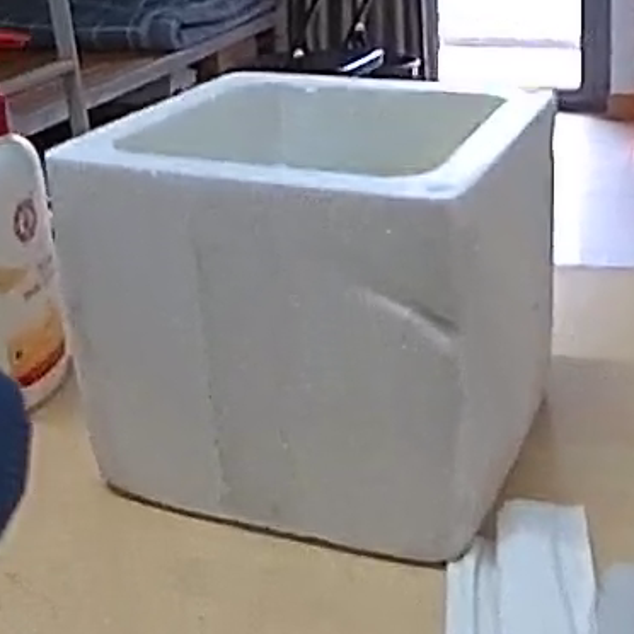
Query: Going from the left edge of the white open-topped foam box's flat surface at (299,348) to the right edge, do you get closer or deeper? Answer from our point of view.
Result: Closer.
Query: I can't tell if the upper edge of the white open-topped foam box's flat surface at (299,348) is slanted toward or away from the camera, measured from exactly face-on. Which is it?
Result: Toward.
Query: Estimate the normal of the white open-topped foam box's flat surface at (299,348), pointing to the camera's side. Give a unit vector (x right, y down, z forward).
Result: [-0.39, 0.41, -0.83]
